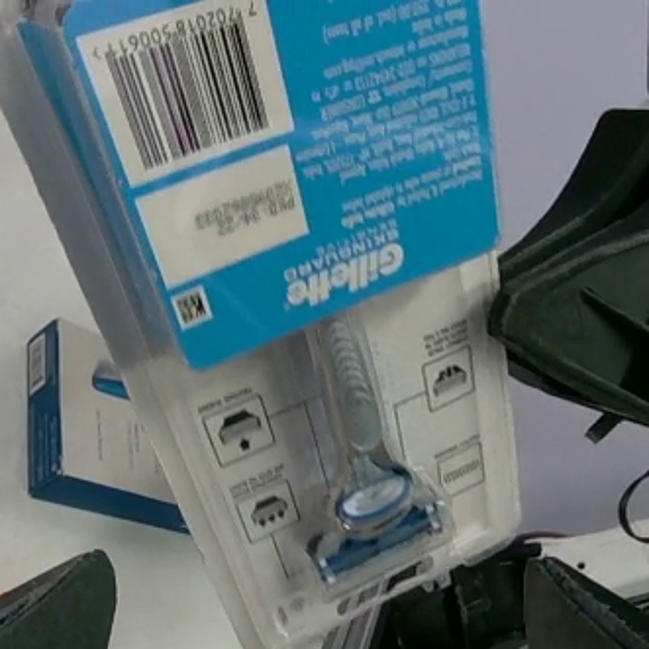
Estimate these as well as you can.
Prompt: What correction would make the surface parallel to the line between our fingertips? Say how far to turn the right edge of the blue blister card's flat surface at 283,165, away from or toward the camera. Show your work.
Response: Normal (right, down, forward): [0.42, 0.30, -0.86]
Line between the fingertips: [1.00, 0.00, -0.04]
Result: Turn it toward the camera by 27 degrees

